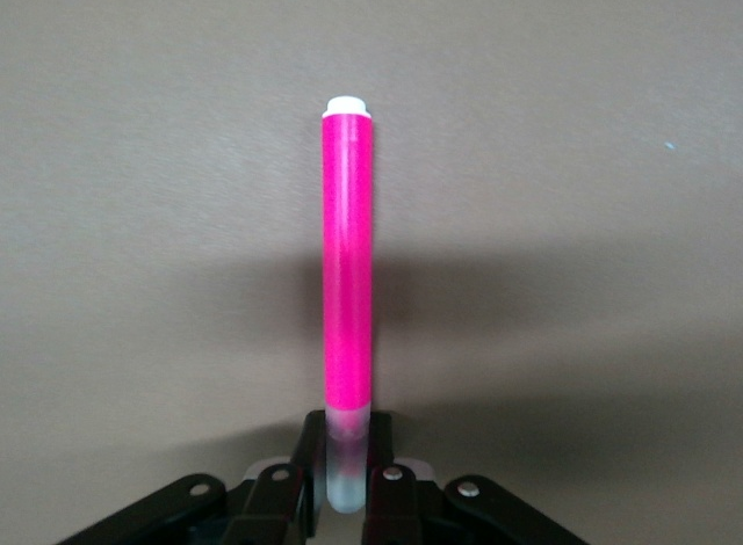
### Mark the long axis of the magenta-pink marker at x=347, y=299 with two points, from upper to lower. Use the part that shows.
x=348, y=96 and x=346, y=512

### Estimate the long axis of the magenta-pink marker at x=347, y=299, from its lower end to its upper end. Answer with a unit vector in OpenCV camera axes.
x=0.01, y=-0.98, z=-0.18

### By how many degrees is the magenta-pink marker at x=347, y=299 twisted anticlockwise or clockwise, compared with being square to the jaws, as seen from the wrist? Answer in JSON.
{"direction": "clockwise", "degrees": 2}

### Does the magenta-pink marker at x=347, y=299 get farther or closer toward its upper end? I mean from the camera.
closer

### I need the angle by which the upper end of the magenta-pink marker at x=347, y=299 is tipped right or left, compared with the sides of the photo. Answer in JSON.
{"direction": "none", "degrees": 0}

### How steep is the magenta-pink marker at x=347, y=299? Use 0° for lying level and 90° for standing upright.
2°

